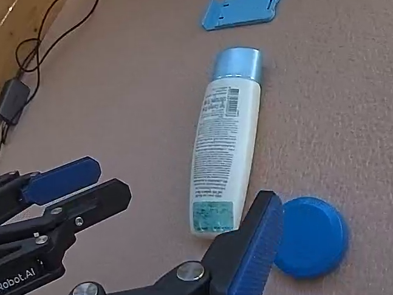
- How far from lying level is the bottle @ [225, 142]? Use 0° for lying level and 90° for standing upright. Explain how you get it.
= Ends: upper [245, 46]; lower [211, 238]
Axis, lower to upper (right, down, forward): x=0.20, y=-0.94, z=0.27
Up: x=-0.59, y=-0.39, z=-0.71
Result: 3°
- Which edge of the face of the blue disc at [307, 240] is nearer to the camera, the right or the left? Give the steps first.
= Normal (right, down, forward): x=-0.60, y=-0.35, z=-0.72
Result: the right edge
